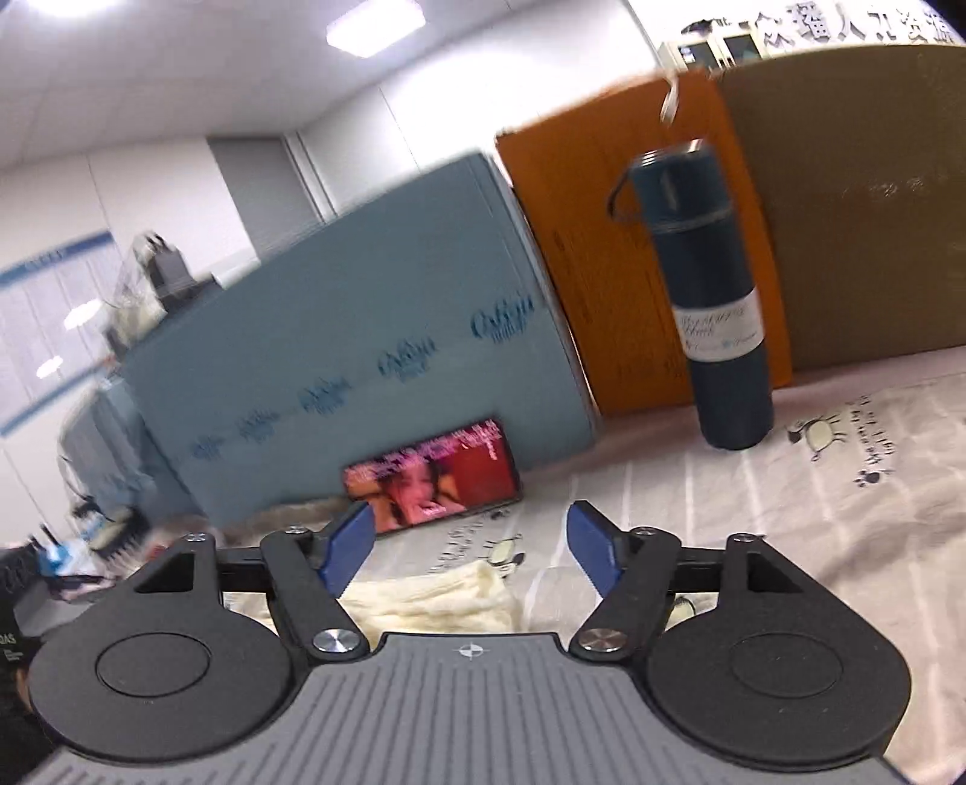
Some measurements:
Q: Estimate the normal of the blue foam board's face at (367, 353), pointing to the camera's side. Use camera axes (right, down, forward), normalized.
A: x=-0.08, y=0.42, z=-0.90
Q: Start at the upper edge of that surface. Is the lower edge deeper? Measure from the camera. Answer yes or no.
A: yes
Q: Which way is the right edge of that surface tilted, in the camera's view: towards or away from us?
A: towards
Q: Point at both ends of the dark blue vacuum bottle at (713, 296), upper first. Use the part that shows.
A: (663, 148) and (743, 450)
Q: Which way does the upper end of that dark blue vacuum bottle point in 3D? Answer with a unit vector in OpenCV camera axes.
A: x=-0.41, y=-0.85, z=-0.33
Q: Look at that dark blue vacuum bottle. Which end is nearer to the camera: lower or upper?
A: upper
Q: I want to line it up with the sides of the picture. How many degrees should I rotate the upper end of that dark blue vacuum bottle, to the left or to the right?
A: turn it right by 15°
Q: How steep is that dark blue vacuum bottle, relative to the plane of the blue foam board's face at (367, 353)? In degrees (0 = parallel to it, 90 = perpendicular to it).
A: 1°
